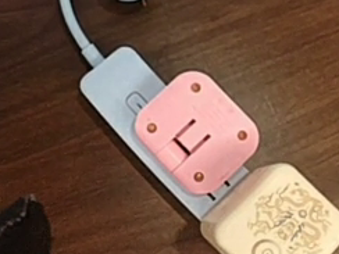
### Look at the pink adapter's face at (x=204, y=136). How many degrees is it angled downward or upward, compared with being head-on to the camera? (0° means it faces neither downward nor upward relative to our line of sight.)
Up by 1 deg

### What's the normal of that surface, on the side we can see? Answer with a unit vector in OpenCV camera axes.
[0.01, -0.04, -1.00]

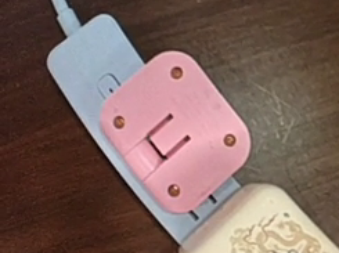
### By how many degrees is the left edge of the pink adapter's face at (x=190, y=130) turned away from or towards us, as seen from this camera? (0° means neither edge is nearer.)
Away by 2 deg

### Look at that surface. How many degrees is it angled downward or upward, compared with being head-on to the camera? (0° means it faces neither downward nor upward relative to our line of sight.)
Up by 1 deg

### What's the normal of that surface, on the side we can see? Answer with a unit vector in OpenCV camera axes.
[-0.08, -0.03, -1.00]

